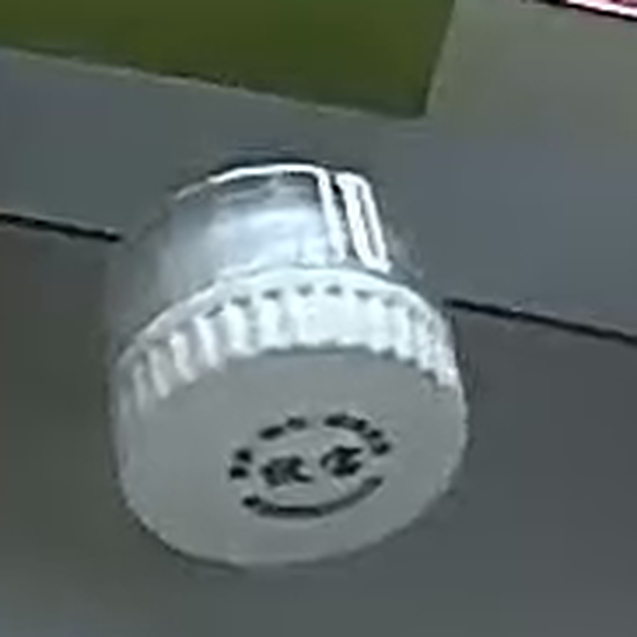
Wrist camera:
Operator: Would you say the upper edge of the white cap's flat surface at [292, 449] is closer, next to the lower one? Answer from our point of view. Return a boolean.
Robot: True
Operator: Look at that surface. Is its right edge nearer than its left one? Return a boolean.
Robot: False
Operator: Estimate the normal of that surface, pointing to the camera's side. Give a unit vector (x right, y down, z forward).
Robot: [0.15, 0.69, -0.71]
